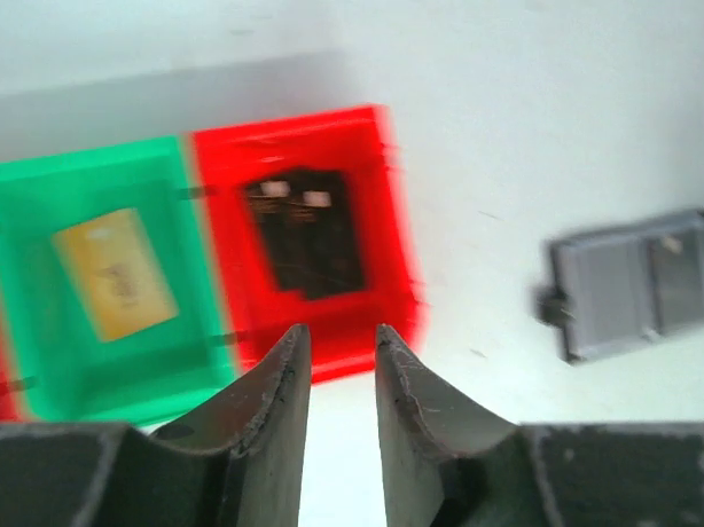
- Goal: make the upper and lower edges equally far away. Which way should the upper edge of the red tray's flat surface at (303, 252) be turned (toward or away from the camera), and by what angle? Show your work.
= Normal (right, down, forward): (0.16, 0.04, -0.99)
Result: turn it 1 degree away from the camera
